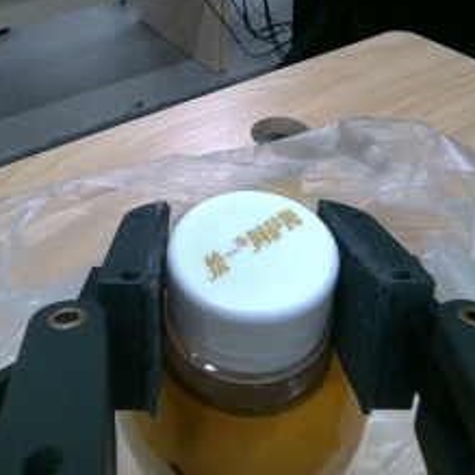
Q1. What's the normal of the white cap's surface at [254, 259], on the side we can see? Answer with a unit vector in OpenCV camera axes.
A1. (0.06, -0.74, -0.67)

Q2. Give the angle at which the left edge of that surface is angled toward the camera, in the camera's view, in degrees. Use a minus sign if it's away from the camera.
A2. 7

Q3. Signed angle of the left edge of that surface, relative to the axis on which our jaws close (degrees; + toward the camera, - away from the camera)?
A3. 0

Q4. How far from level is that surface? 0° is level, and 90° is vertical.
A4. 5°

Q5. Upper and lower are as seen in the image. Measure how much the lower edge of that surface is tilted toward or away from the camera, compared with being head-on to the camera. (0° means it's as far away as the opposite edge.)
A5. toward the camera by 45°

